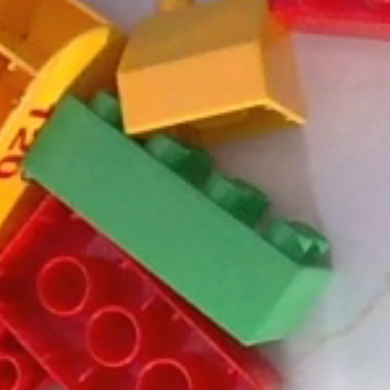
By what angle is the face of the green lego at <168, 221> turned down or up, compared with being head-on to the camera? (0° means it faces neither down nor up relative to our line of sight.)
Up by 3 degrees
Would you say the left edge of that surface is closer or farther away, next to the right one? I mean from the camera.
Farther away
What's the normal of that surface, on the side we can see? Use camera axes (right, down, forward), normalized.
(-0.32, -0.08, -0.94)
